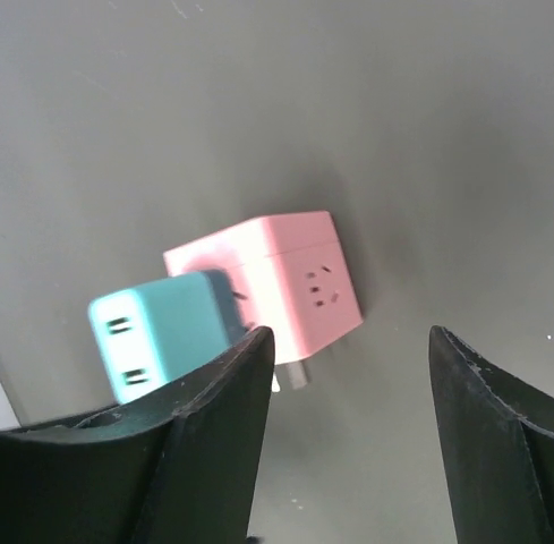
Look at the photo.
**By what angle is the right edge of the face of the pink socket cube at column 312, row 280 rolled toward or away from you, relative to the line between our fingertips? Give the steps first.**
Normal (right, down, forward): [0.75, -0.23, -0.62]
Line between the fingertips: [0.98, 0.01, -0.17]
Result: 58° away

